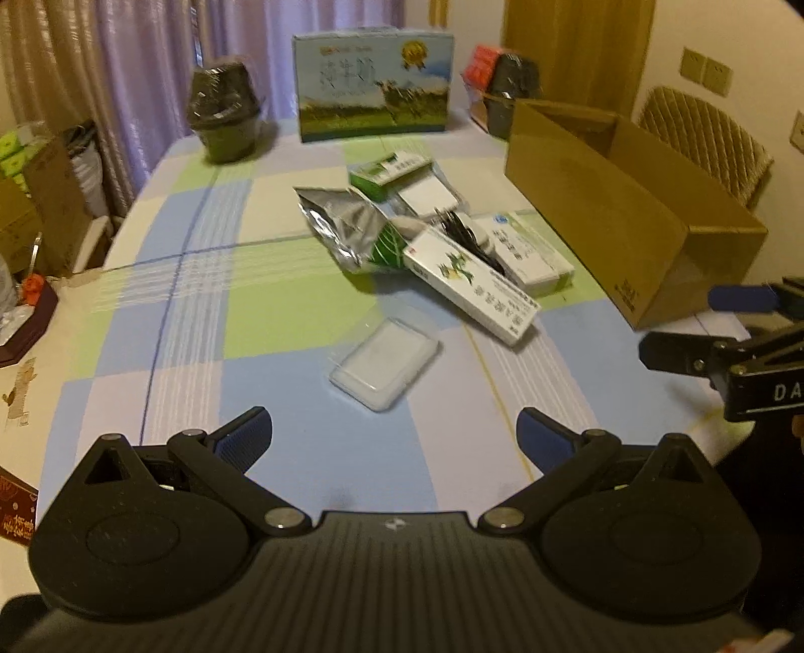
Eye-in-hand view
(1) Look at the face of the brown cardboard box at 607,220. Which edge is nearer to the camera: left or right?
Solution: Right.
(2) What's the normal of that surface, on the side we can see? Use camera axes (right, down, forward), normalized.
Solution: x=-0.97, y=0.18, z=-0.15
